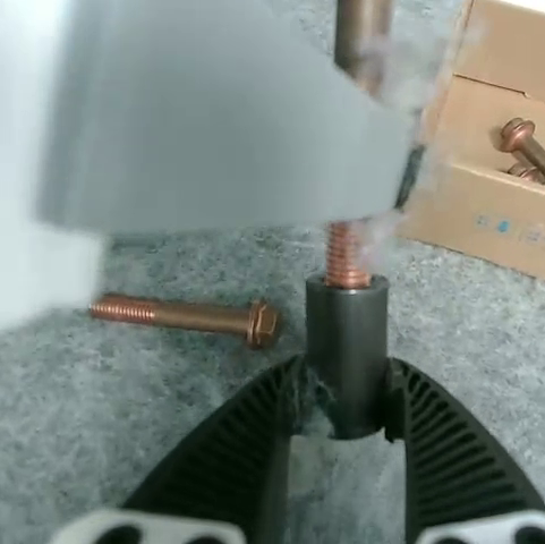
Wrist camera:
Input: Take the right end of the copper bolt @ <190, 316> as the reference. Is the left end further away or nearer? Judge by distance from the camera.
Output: further away
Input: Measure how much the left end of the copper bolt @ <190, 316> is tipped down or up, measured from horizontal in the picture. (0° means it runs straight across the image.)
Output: 7 degrees up
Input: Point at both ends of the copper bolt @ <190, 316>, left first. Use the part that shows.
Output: <90, 305> and <279, 326>
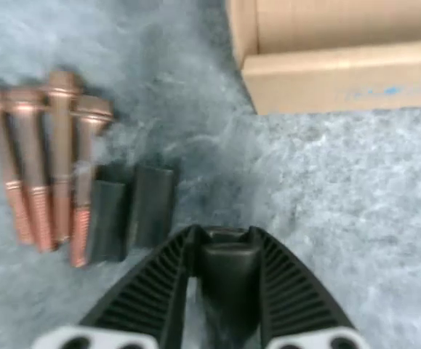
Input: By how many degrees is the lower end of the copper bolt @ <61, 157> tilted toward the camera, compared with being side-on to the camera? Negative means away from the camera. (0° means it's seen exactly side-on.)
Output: -3
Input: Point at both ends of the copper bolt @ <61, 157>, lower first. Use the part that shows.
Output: <62, 241> and <61, 71>
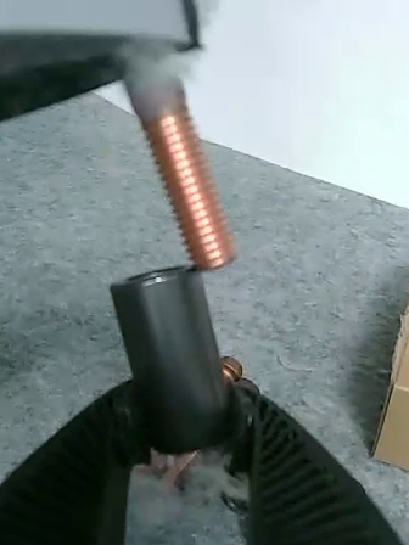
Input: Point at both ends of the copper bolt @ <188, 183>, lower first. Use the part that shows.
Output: <216, 267> and <158, 92>
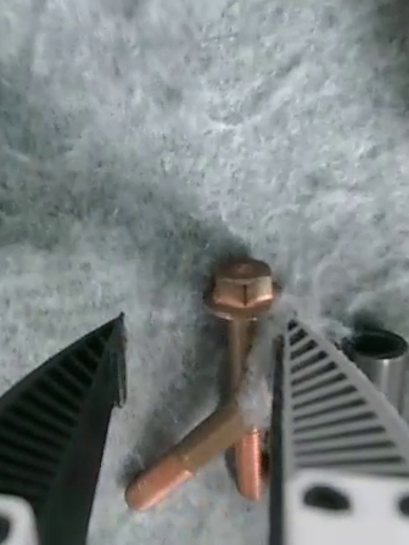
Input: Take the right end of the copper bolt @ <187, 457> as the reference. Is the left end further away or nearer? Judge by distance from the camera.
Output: further away
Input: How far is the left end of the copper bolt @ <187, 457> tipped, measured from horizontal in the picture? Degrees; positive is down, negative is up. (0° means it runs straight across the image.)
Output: 40
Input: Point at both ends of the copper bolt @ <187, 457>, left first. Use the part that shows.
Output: <129, 506> and <243, 411>
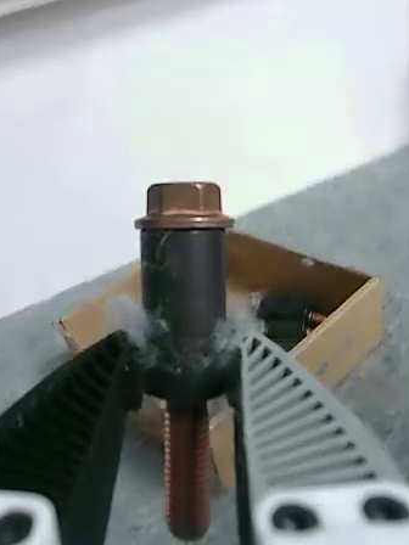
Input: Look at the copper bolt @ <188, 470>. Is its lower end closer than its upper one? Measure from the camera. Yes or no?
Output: no
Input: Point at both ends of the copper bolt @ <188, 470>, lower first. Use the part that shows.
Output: <190, 540> and <185, 406>
